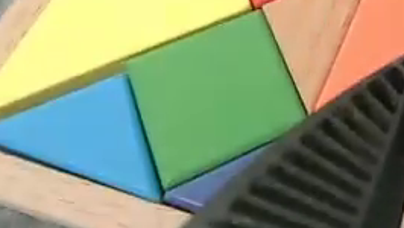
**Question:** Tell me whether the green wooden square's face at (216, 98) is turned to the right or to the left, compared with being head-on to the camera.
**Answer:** left

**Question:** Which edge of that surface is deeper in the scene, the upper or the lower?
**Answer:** upper

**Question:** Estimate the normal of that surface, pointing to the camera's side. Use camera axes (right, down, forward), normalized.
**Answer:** x=-0.23, y=-0.28, z=-0.93

